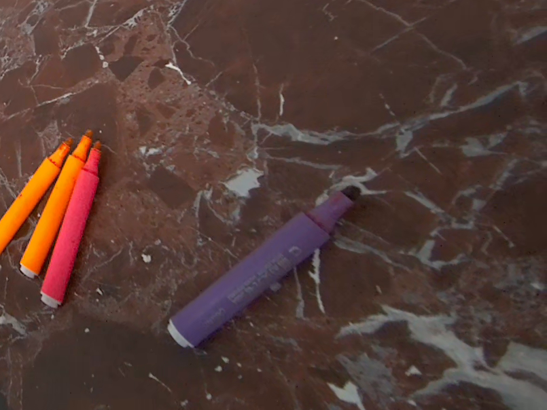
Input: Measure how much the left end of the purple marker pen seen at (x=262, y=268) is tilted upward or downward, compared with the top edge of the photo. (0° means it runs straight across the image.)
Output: 39° downward.
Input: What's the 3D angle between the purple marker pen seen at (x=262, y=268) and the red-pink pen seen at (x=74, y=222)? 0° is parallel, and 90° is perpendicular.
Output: 33°.
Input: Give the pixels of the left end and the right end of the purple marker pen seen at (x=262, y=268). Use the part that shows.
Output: (x=174, y=340) and (x=359, y=189)
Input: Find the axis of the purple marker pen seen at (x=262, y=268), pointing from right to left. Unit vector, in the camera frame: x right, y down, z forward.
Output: (-0.70, 0.71, 0.06)
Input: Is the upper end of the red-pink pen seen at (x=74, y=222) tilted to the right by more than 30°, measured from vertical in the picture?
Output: No.
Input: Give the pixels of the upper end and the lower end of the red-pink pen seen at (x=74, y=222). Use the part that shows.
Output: (x=99, y=143) and (x=48, y=306)
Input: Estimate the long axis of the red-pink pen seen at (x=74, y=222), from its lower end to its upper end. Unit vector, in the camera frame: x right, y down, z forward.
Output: (0.26, -0.94, 0.22)
